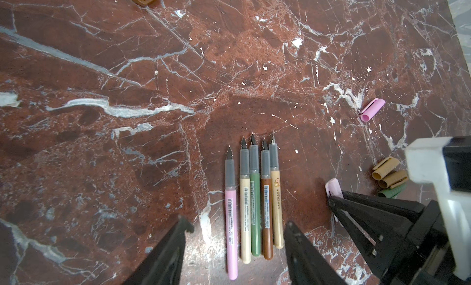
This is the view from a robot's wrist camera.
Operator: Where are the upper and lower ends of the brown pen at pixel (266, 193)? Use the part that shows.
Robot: (265, 138) and (268, 259)
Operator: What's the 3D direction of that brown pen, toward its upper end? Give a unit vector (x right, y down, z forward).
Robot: [0.01, -0.99, 0.17]
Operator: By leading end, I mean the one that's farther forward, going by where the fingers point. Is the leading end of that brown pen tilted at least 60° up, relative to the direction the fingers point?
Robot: No.
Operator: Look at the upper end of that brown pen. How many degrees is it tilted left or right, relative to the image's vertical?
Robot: 1° left.
